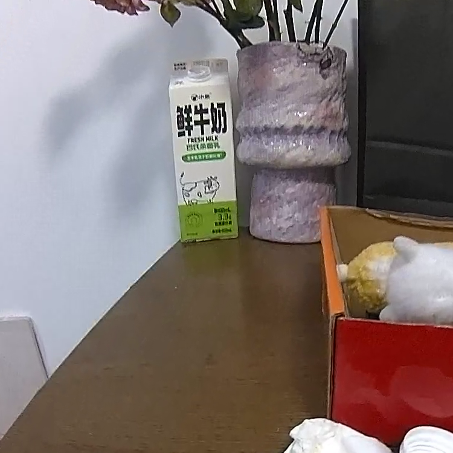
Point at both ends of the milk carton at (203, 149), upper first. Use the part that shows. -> (199, 59) and (209, 240)
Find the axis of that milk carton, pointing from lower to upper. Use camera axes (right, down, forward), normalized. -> x=-0.06, y=-0.97, z=-0.21
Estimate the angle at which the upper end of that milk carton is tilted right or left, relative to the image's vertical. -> left by 3 deg
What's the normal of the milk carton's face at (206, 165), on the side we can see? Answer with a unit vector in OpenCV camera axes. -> x=0.03, y=0.22, z=-0.98
